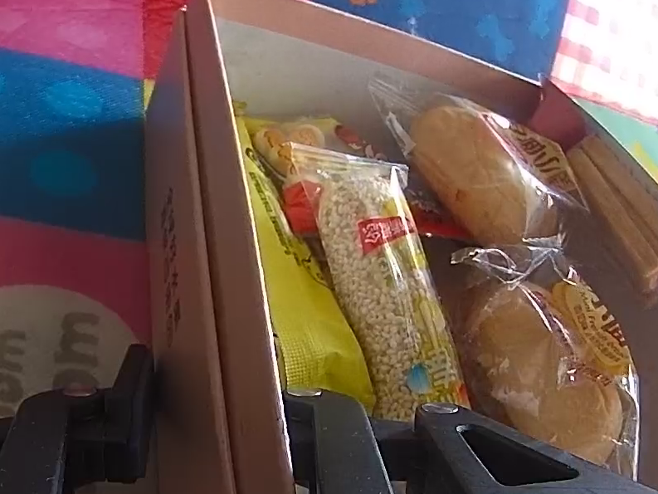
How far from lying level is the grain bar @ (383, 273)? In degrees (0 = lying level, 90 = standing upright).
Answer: 17°
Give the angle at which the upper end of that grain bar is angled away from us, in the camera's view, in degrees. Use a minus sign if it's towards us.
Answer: 15
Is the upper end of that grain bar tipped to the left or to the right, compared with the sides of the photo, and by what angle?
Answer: Left by 18°
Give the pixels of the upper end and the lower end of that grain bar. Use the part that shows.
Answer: (331, 128) and (428, 419)
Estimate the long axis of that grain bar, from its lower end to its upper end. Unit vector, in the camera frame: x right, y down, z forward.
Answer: [-0.29, -0.90, 0.31]
